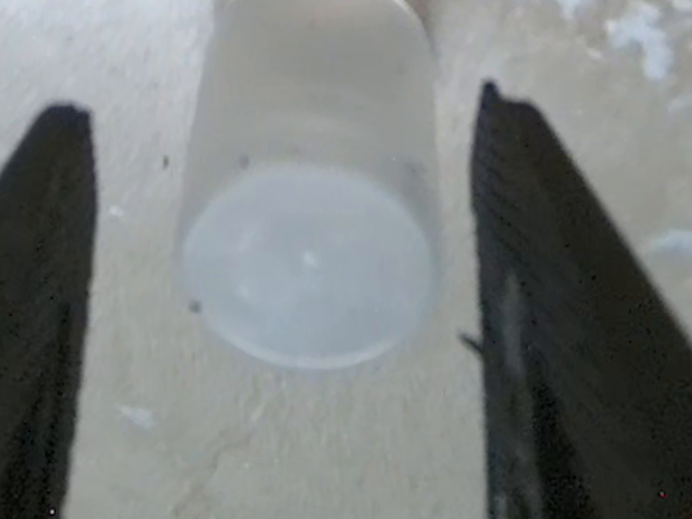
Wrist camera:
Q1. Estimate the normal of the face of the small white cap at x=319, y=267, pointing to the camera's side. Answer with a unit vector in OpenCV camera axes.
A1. [-0.02, 0.69, -0.72]

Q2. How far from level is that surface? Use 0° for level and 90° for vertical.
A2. 5 degrees

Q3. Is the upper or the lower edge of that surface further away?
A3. lower

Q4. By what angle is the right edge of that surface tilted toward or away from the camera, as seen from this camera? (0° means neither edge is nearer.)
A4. toward by 4 degrees

